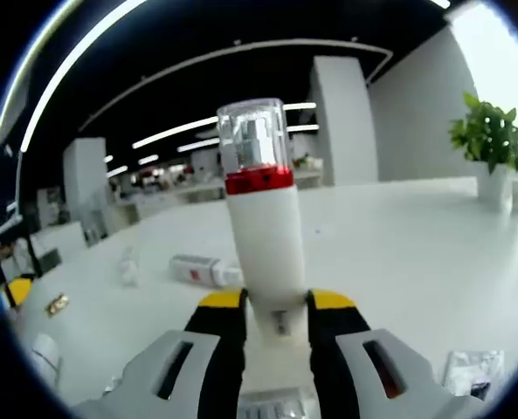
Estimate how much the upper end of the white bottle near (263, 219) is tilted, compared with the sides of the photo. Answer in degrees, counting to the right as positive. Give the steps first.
Ends: upper (251, 100); lower (281, 336)
Result: -7
